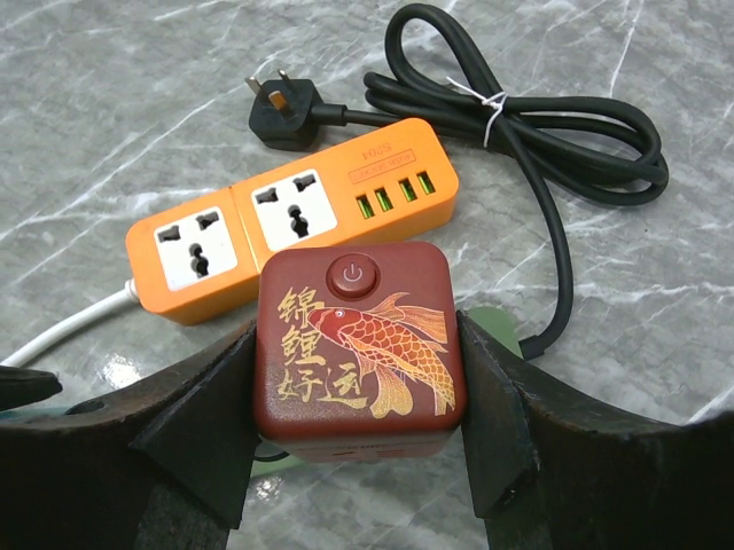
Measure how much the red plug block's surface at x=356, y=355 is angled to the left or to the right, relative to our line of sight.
6° left
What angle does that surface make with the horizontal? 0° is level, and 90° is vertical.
6°
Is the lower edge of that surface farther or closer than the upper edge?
closer
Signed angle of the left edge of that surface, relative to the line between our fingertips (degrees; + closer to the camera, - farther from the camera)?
-3
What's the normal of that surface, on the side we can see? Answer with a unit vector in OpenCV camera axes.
[-0.08, -0.35, -0.93]
